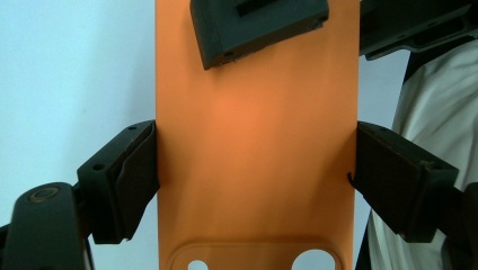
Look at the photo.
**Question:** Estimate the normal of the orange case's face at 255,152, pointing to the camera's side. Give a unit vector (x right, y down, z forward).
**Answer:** [0.03, 0.07, -1.00]

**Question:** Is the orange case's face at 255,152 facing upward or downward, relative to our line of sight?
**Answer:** down

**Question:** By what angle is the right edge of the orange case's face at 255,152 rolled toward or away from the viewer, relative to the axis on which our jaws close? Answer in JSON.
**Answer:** {"direction": "away", "degrees": 2}

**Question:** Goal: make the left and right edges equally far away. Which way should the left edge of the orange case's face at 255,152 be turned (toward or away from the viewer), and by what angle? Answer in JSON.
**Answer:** {"turn": "away", "degrees": 6}

